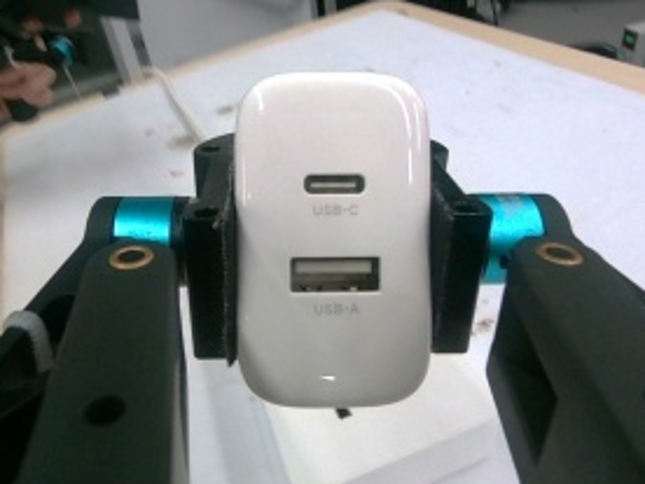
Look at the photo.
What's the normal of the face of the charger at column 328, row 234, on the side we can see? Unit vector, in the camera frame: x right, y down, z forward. [0.03, 0.09, -1.00]
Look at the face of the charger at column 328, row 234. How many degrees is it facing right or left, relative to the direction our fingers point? left by 4°
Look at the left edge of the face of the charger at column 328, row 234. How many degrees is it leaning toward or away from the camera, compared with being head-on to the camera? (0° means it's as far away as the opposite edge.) toward the camera by 2°
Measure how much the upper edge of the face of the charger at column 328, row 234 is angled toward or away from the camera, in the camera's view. toward the camera by 4°
